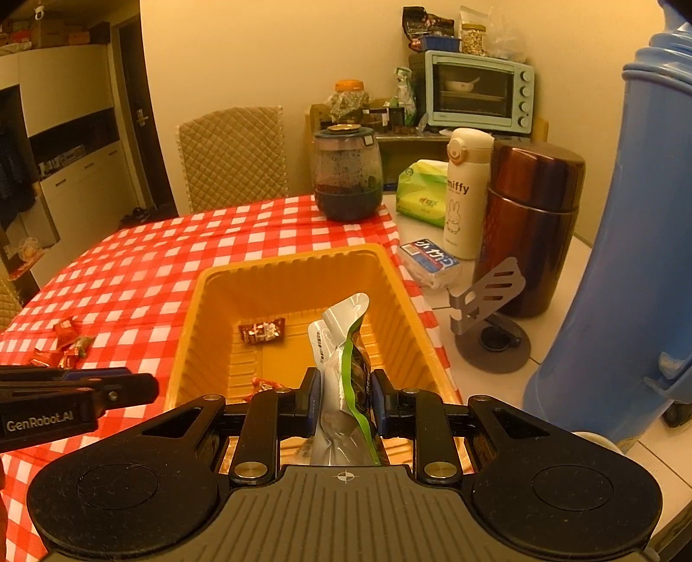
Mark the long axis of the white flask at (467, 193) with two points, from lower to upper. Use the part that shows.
(461, 260) and (469, 127)

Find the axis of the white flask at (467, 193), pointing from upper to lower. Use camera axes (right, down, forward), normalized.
(0.08, 0.84, 0.54)

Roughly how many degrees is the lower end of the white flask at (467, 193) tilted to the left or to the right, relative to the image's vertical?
To the left by 4°.

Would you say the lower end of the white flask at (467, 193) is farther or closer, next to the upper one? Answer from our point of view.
Farther.

